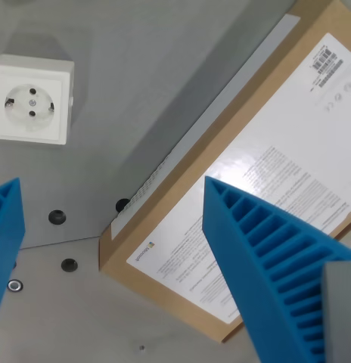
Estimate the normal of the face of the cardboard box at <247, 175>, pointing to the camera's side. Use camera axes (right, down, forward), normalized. (0.13, 0.41, -0.90)
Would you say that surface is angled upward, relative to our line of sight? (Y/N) N
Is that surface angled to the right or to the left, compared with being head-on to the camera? Right.
